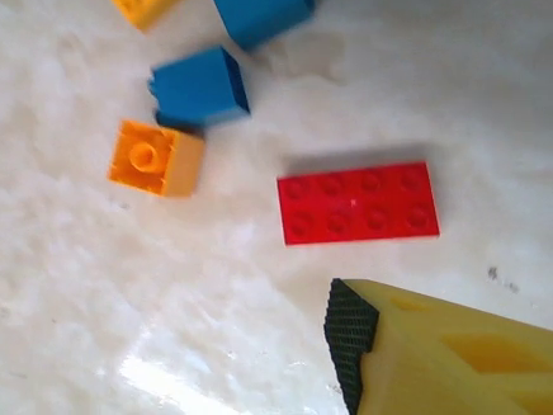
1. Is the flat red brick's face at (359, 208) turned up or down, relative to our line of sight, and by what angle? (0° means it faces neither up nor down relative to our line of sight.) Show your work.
Normal (right, down, forward): x=-0.19, y=-0.02, z=-0.98
Result: up by 1 degree
